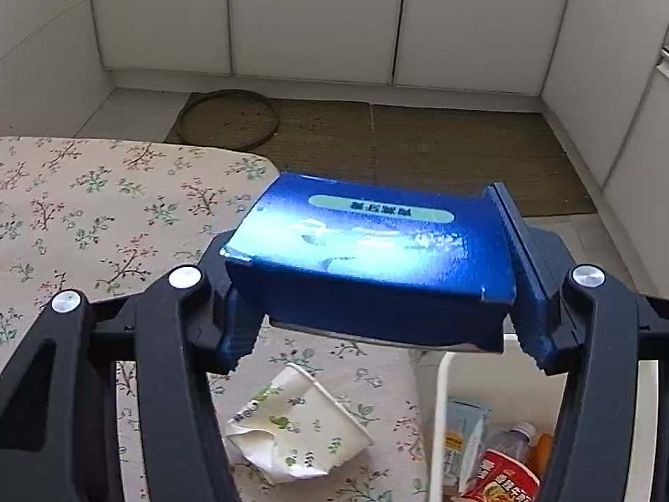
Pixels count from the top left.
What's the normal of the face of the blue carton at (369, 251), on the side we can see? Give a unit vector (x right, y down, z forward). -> (0.03, -0.69, -0.73)
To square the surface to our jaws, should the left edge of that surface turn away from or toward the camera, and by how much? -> turn it away from the camera by 6°
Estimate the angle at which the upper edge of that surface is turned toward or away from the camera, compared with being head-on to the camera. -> away by 44°
